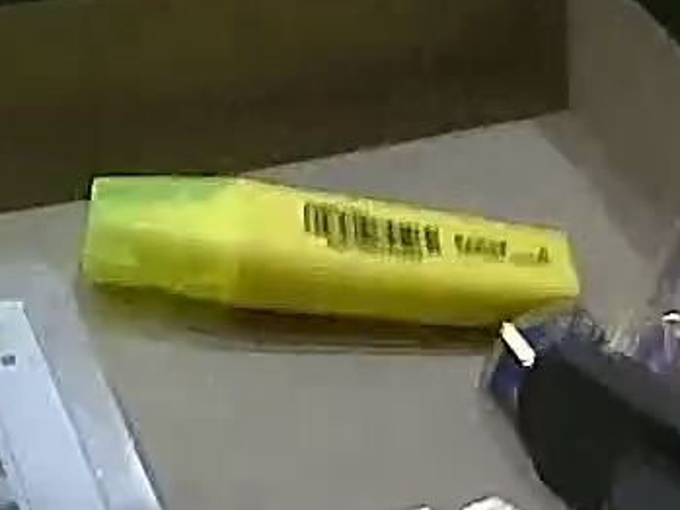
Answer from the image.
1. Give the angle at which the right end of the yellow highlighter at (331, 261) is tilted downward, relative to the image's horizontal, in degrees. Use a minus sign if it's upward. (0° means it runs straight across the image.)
7
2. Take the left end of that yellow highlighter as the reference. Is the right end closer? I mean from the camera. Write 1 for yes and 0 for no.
0
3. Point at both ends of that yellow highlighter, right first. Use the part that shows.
(579, 290) and (80, 229)
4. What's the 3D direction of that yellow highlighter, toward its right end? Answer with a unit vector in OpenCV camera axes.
(0.97, 0.12, 0.21)
